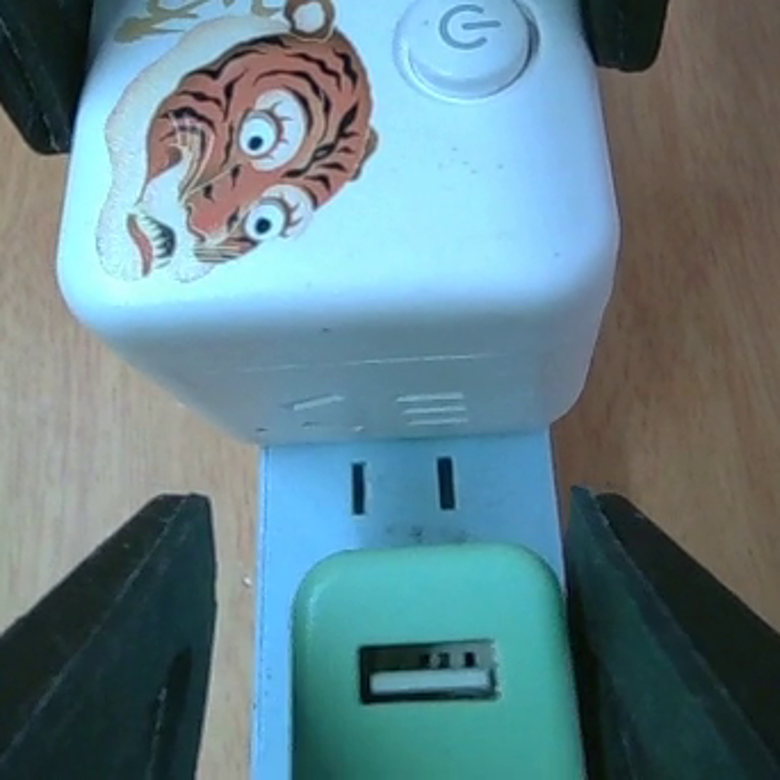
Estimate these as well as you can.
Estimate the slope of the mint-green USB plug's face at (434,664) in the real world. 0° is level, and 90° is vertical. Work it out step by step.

Normal (right, down, forward): [-0.11, -0.23, -0.97]
Up: [-0.12, -0.28, -0.95]
Result: 3 degrees

